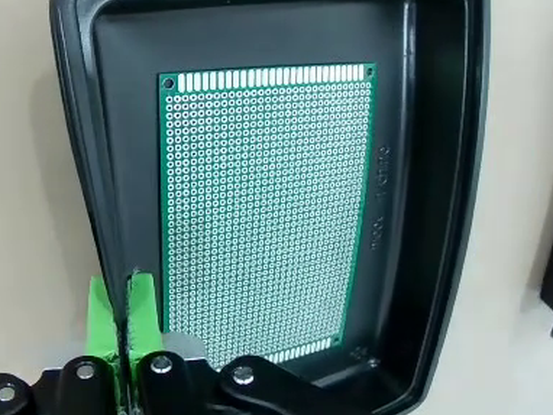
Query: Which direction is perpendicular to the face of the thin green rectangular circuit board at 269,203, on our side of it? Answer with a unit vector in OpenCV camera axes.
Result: [0.44, 0.39, -0.81]
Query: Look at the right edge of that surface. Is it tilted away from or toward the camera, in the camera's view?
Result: Away
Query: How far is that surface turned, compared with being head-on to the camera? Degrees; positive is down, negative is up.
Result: 25
